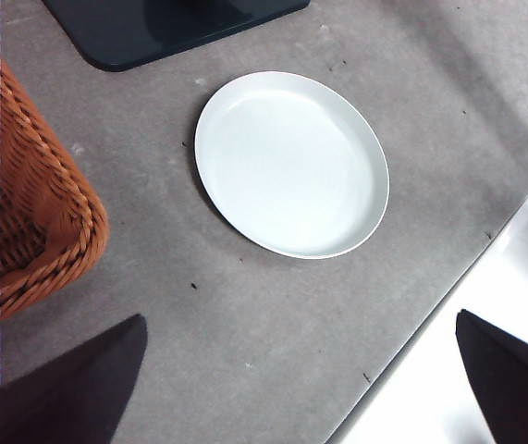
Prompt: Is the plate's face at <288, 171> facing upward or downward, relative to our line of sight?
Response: upward

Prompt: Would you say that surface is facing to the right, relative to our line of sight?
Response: yes

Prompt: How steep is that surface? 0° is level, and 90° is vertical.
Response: 0°

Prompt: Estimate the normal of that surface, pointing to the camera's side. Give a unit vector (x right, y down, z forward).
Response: x=0.30, y=-0.35, z=-0.89

